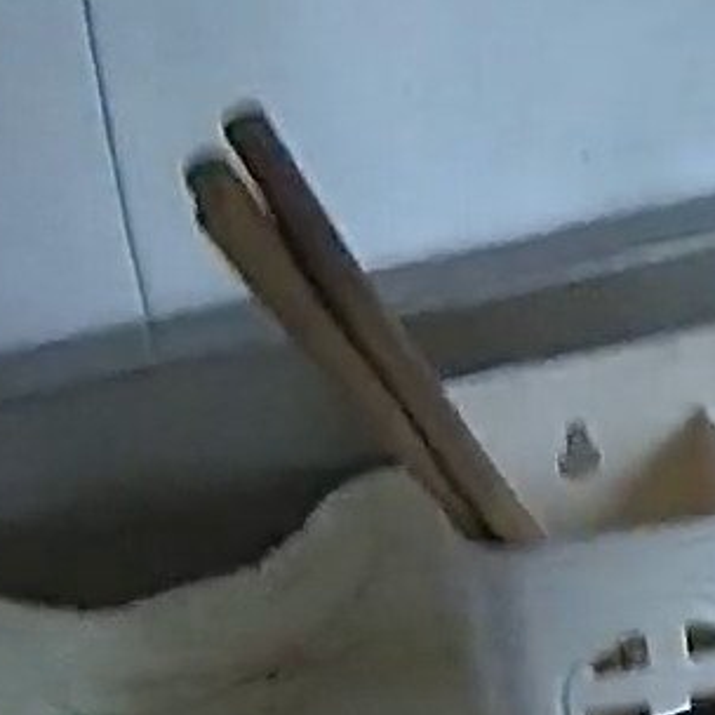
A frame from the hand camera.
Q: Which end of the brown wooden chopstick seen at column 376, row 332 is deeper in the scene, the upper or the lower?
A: lower
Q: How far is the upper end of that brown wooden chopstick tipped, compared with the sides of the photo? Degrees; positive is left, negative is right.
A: 34
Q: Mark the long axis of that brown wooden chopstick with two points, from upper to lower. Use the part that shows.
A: column 232, row 110 and column 528, row 549
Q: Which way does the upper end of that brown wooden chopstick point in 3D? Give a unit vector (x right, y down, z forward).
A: x=-0.48, y=-0.67, z=-0.57
